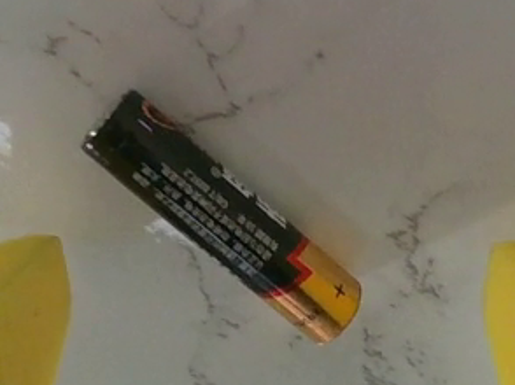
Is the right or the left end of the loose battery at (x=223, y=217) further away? The right end.
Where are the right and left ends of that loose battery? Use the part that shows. (x=349, y=325) and (x=104, y=115)
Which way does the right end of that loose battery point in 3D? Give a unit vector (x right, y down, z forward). [0.72, 0.62, 0.31]
